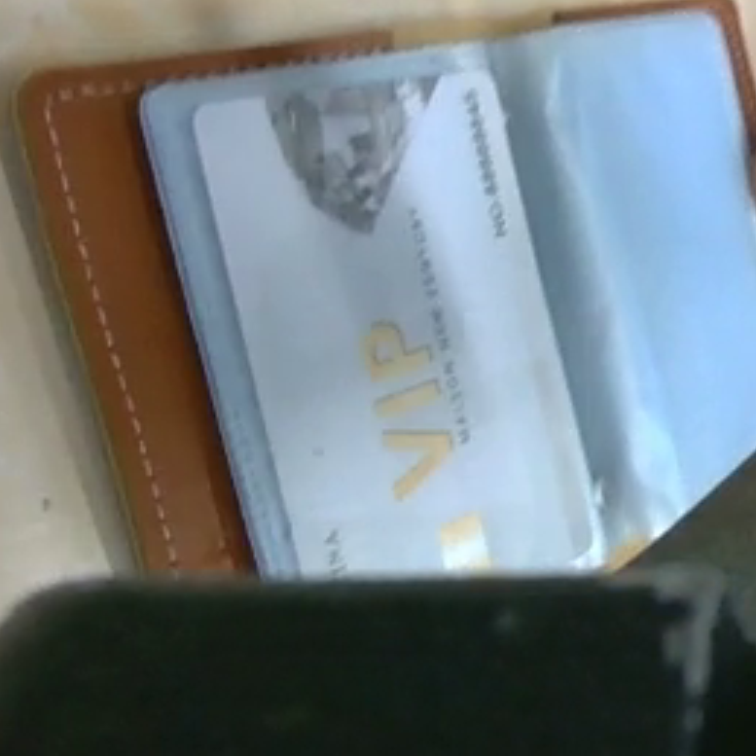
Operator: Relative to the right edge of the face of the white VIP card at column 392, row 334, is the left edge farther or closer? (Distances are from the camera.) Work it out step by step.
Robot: Normal (right, down, forward): [0.59, -0.04, -0.81]
Result: closer
